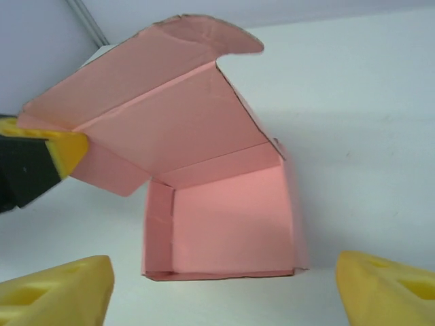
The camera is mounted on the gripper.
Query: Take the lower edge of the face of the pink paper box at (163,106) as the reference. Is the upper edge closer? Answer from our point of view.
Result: Yes
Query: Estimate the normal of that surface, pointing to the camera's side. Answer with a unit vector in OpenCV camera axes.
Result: (0.04, 0.87, -0.50)
